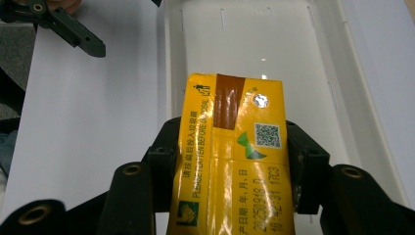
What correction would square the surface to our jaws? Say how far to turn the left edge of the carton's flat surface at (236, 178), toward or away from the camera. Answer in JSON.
{"turn": "away", "degrees": 1}
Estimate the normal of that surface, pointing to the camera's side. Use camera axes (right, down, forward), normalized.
(0.03, -0.38, -0.92)
